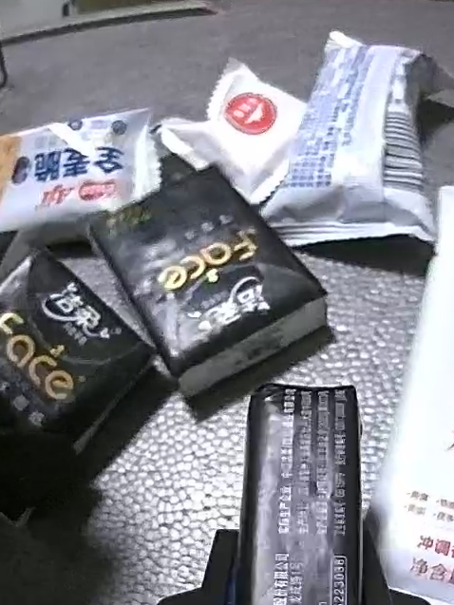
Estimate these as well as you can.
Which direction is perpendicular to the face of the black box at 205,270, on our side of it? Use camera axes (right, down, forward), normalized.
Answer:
(-0.19, -0.53, -0.83)
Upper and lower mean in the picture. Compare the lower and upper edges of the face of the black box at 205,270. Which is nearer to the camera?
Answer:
lower
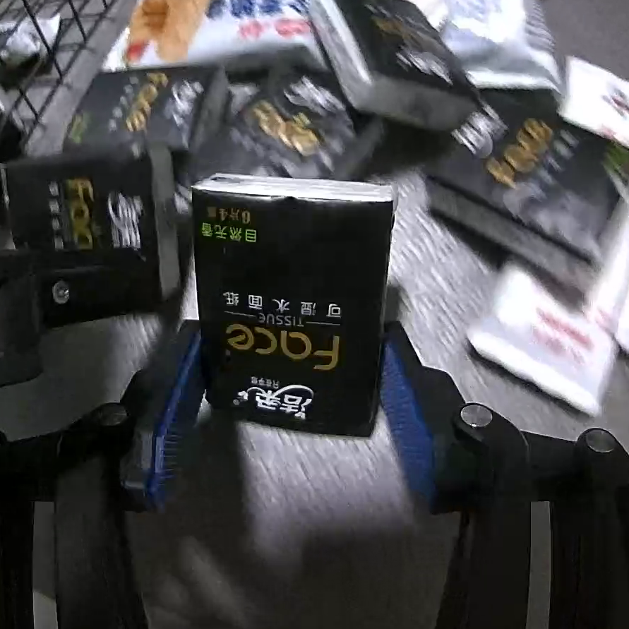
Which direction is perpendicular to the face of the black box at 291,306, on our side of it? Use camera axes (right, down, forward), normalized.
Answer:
(-0.11, 0.43, -0.89)
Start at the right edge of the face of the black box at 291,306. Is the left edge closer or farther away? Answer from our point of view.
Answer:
farther away
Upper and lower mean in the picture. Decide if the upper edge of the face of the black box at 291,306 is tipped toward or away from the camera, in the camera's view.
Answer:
toward
